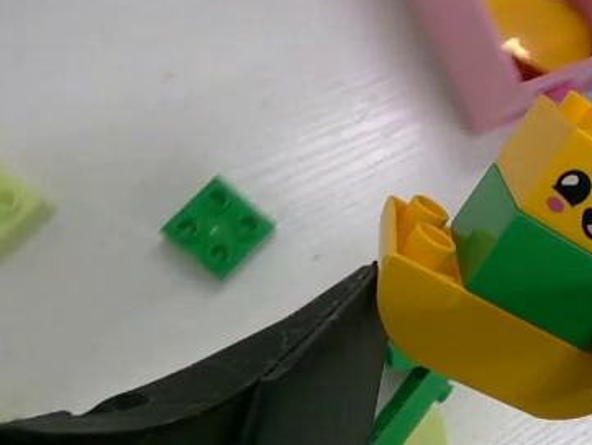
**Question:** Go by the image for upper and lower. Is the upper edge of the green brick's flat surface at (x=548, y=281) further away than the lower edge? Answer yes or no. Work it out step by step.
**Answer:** Normal (right, down, forward): [-0.16, 0.42, -0.89]
Result: no

